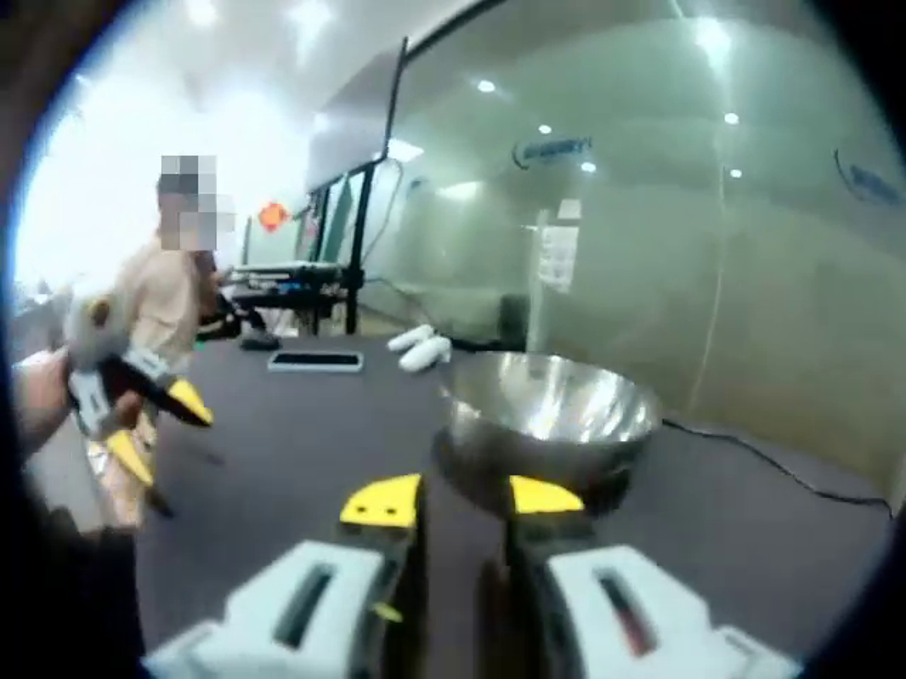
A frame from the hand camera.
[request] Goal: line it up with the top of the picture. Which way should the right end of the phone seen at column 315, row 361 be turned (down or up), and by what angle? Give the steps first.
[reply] Ends: right column 363, row 362; left column 268, row 360
Result: turn it 1° up
